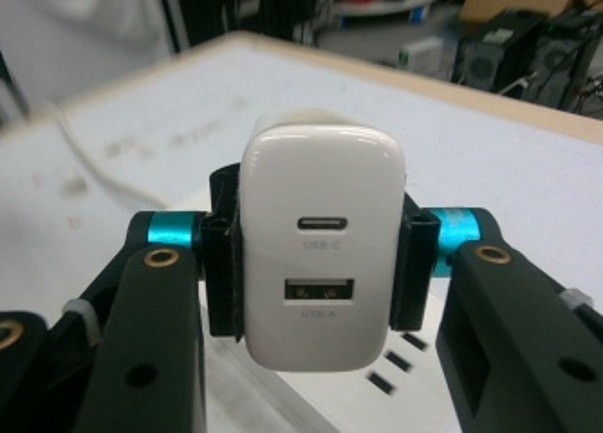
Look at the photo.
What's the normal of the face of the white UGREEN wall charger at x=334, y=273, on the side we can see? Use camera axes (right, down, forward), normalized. [0.10, 0.31, -0.95]
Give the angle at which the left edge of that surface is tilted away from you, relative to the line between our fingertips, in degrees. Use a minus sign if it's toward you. -2
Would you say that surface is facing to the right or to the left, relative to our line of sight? Right.
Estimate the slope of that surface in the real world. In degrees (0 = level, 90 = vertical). 66°.
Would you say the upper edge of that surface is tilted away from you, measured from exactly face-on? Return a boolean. False
